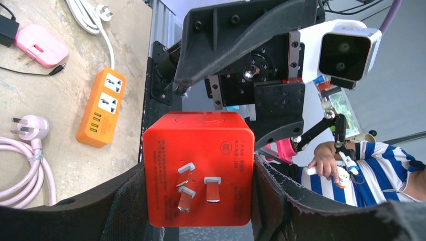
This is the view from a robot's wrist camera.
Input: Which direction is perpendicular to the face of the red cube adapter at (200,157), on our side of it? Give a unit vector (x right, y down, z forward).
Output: x=0.02, y=0.15, z=-0.99
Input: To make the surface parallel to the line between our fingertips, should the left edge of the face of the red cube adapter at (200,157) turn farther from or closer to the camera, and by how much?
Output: turn it 1° farther from the camera
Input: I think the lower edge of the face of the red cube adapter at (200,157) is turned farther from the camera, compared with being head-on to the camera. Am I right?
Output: yes
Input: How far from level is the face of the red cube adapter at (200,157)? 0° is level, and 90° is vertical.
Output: 61°
